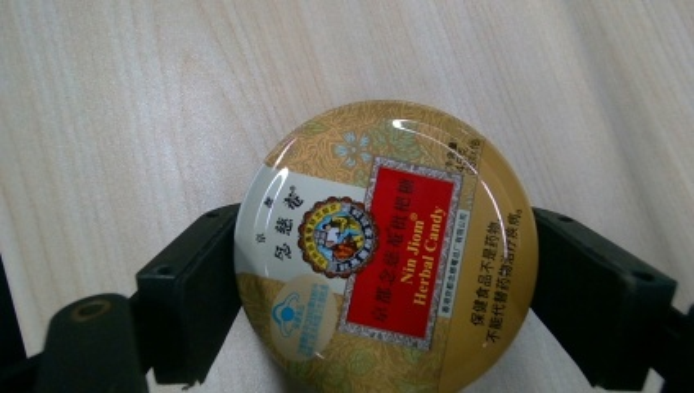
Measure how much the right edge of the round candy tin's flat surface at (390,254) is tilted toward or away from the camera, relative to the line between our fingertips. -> 0°
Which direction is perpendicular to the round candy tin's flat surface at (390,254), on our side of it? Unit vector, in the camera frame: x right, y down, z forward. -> (0.01, -0.10, -1.00)
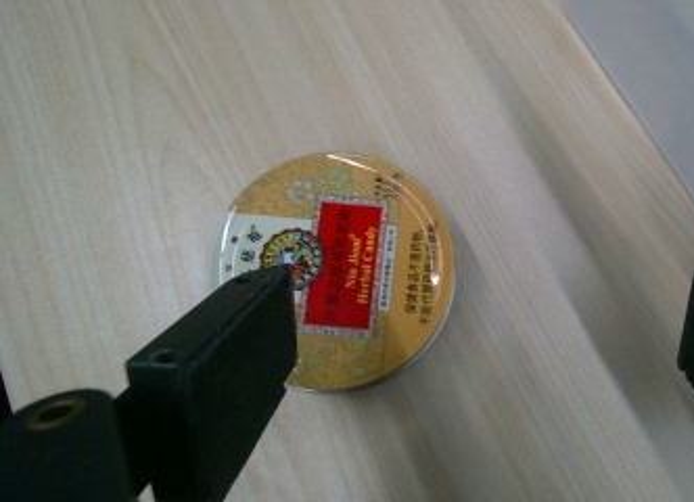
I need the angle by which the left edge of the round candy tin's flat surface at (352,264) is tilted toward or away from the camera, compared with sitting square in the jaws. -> 4° toward
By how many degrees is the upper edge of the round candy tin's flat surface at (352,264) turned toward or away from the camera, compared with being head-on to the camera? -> 14° away
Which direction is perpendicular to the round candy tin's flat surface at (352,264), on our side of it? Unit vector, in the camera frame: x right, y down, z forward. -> (-0.13, -0.28, -0.95)
